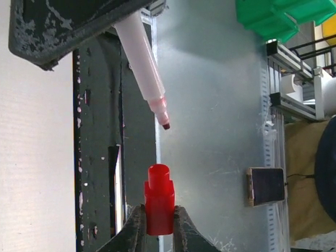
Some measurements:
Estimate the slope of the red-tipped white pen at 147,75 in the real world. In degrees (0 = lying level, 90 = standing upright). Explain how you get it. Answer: Ends: upper 124,16; lower 167,129
Axis, lower to upper (right, down, forward): x=-0.32, y=-0.84, z=-0.44
Up: x=0.74, y=-0.16, z=-0.66
Result: 11°
